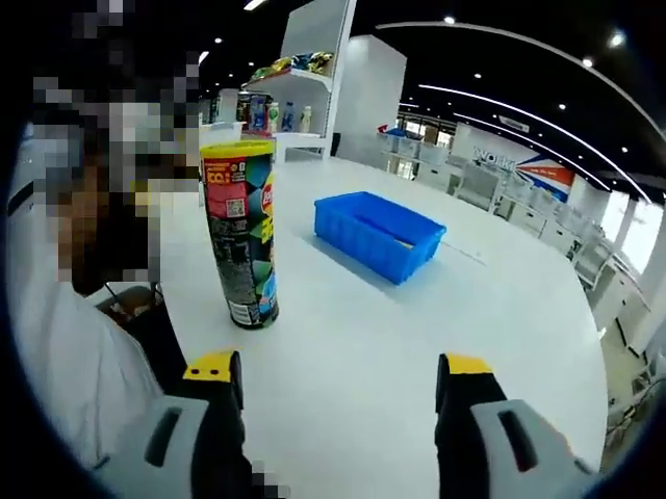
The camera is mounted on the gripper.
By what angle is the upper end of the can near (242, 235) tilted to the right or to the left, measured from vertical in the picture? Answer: Left by 8°
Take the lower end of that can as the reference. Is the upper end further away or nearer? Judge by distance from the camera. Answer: Nearer
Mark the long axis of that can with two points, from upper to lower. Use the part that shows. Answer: (234, 141) and (261, 327)
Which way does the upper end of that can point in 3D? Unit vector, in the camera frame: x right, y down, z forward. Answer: x=0.05, y=-0.87, z=-0.49
